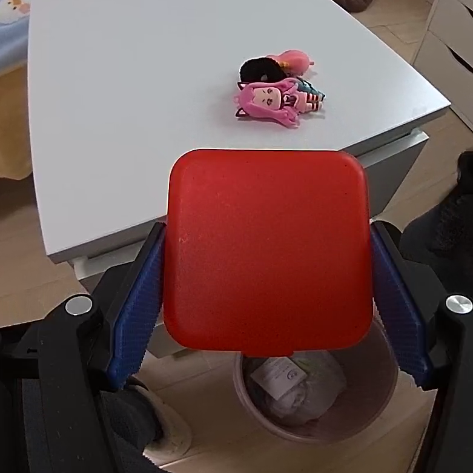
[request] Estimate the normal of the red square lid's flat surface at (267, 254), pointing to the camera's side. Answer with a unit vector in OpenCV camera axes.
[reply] (-0.01, -0.11, -0.99)
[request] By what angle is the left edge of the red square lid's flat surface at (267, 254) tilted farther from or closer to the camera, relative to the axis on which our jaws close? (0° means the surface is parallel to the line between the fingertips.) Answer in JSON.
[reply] {"direction": "closer", "degrees": 3}
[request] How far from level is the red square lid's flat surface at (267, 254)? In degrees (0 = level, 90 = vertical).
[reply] 20°
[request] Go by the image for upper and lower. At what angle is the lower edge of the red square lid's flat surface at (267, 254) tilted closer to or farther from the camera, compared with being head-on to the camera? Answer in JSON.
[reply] {"direction": "closer", "degrees": 4}
